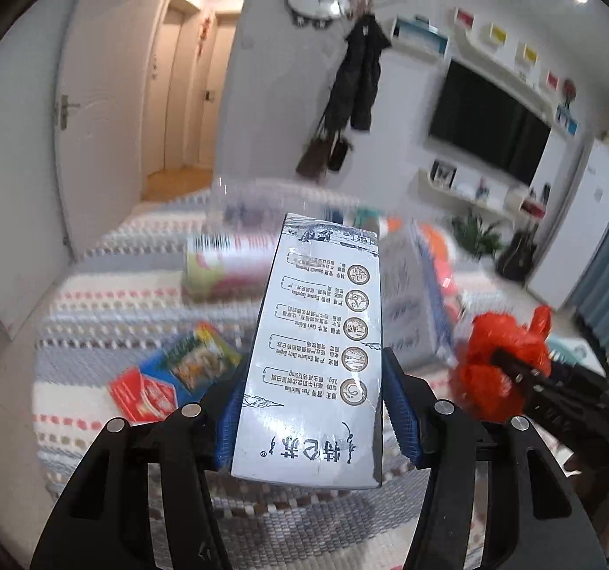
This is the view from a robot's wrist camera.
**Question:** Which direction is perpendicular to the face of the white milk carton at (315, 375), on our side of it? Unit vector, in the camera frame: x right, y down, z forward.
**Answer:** (0.15, -0.57, -0.81)

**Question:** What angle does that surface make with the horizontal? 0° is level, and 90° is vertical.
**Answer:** 13°.

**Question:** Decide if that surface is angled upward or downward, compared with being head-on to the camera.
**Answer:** Upward.

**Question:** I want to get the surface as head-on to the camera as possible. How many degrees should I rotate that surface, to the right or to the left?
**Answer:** Turn it to the left by 11°.

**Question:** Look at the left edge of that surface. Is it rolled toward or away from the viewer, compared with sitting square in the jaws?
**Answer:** Toward the viewer.

